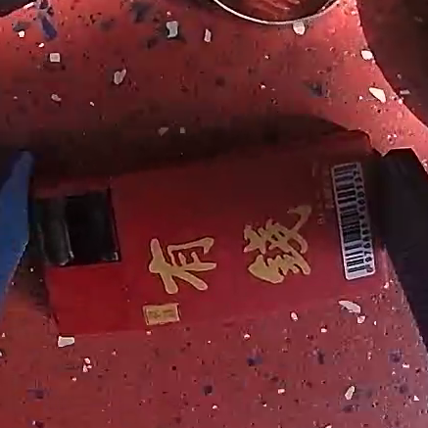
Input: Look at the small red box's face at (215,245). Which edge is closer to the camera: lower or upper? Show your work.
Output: Normal (right, down, forward): x=0.02, y=0.20, z=-0.98
Result: upper
